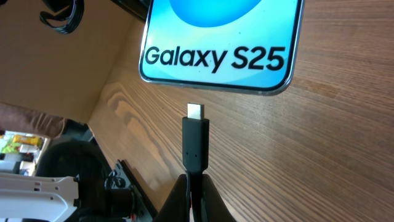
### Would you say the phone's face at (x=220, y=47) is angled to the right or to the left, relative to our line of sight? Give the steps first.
Normal (right, down, forward): x=-0.40, y=-0.06, z=-0.91
Result: left

